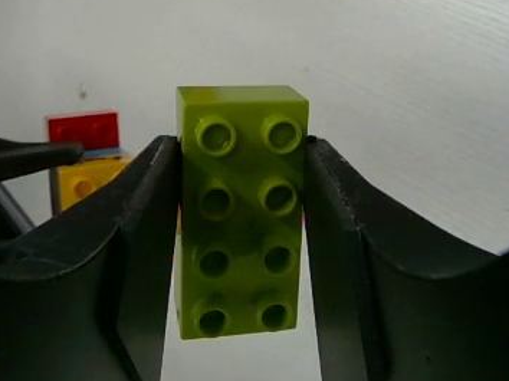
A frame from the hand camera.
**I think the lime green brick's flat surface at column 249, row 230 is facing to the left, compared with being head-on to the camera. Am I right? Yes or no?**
No

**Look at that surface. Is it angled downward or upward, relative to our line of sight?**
Downward

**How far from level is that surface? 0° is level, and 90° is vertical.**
51 deg

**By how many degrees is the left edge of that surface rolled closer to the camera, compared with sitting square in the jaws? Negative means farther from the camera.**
9

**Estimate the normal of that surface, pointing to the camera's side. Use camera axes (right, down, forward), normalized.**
[0.16, 0.42, -0.89]

